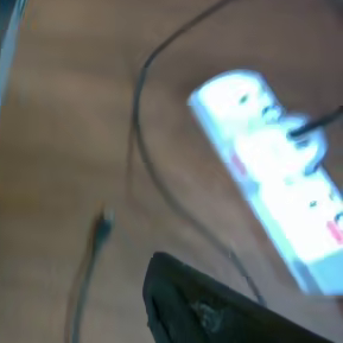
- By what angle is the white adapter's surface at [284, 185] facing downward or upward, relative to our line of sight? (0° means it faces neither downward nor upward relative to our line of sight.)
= upward by 12 degrees
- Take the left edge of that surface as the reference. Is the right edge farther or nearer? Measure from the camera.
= farther
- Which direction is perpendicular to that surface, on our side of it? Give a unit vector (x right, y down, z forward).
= x=0.42, y=-0.19, z=-0.89
